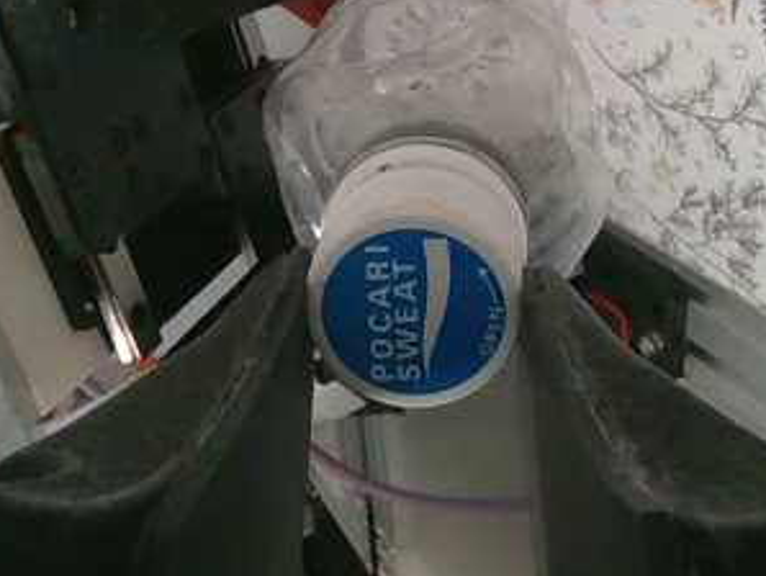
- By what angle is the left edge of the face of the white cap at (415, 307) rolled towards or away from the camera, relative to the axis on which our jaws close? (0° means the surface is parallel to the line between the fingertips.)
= 1 degree away
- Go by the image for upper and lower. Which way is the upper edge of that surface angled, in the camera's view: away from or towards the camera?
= Towards
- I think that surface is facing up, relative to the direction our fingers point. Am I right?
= Yes
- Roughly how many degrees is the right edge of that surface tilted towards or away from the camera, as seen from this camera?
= 3 degrees towards
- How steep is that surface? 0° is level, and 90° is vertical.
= 62 degrees
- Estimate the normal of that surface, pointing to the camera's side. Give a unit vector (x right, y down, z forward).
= [-0.07, 0.36, -0.93]
